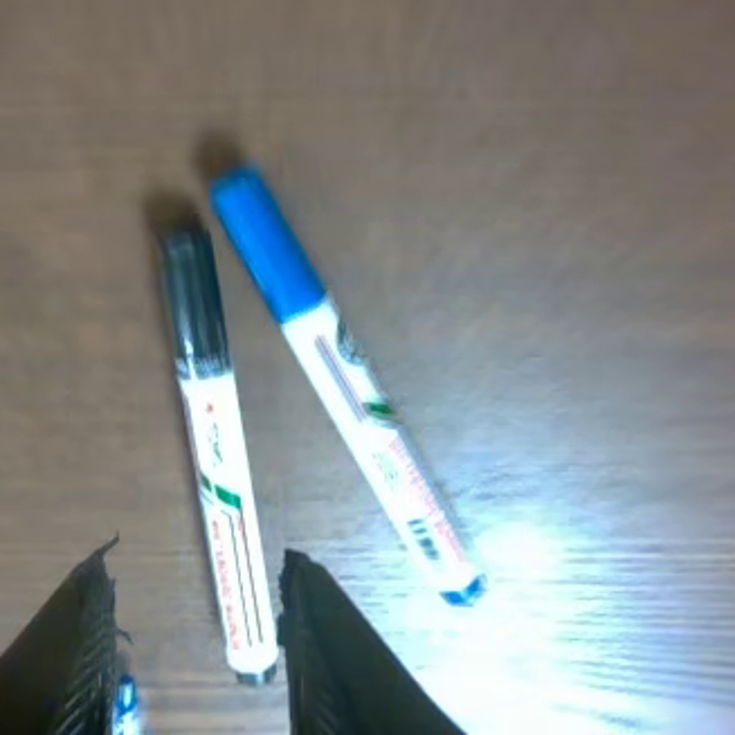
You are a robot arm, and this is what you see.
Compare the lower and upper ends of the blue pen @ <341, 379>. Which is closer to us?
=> The upper end.
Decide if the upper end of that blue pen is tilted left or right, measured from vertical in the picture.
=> Left.
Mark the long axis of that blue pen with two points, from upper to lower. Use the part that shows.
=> <229, 171> and <464, 606>
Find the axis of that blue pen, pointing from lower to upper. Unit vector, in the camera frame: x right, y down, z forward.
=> [-0.43, -0.83, -0.35]
